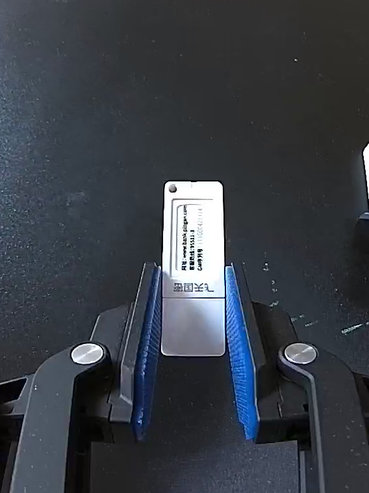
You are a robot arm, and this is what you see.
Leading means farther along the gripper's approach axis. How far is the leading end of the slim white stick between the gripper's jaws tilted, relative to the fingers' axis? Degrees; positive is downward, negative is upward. -48
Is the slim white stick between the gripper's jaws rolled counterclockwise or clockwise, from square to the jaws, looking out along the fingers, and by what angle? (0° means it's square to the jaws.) 1° CW
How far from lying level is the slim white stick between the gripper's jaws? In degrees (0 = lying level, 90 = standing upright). 3°
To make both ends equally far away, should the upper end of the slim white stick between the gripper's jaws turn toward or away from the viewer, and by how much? turn it 15° toward the viewer
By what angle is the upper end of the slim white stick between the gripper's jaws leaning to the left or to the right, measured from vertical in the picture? 1° right
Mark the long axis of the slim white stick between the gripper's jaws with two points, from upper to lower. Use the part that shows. (193, 181) and (191, 357)
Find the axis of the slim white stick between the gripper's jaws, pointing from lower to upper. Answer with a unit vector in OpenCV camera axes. (0.02, -0.96, 0.30)
